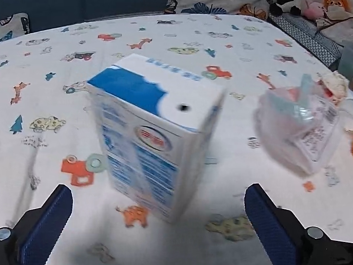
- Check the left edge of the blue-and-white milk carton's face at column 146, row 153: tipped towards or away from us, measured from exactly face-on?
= away
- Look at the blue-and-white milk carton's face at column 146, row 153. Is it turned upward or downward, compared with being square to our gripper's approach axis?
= down
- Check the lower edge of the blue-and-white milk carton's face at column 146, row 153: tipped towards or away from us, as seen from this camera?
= away
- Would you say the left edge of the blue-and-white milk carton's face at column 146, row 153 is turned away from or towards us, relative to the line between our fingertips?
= away
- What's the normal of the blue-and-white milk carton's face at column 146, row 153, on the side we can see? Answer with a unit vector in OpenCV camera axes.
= x=-0.48, y=0.61, z=-0.63
